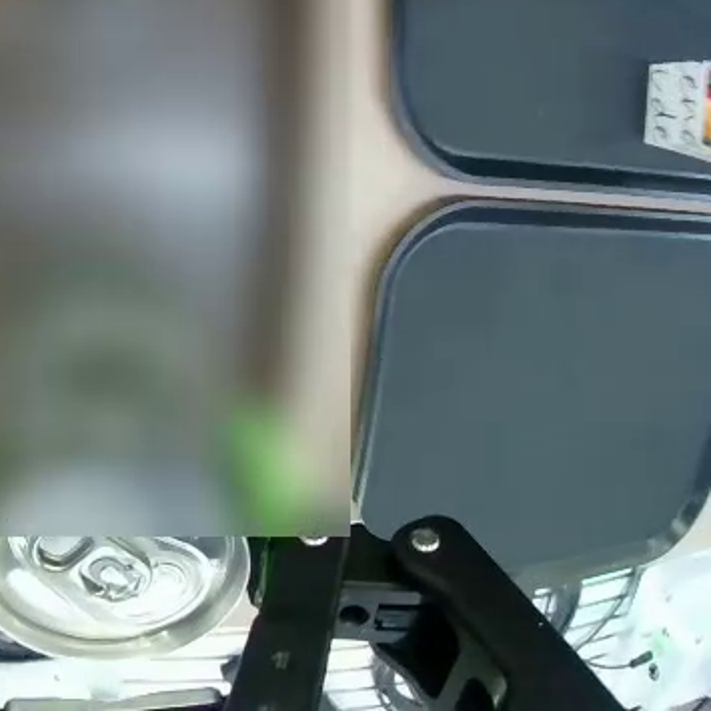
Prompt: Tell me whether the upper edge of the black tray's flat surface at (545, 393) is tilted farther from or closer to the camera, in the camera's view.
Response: Closer.

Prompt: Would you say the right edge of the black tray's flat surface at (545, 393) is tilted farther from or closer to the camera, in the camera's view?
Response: Farther.

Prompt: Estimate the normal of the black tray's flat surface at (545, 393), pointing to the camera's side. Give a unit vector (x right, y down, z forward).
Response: [0.34, 0.30, -0.89]

